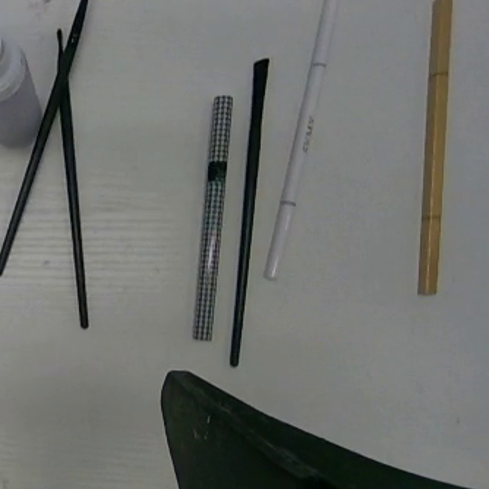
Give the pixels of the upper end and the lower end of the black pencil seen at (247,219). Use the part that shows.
(261,59) and (234,366)
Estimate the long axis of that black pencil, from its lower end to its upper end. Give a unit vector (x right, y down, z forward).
(0.06, -0.99, 0.12)
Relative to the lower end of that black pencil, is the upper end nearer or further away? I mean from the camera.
Further away.
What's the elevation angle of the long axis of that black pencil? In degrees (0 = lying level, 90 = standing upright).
0°.
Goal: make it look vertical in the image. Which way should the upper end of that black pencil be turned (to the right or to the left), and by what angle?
Turn it 5° to the left.
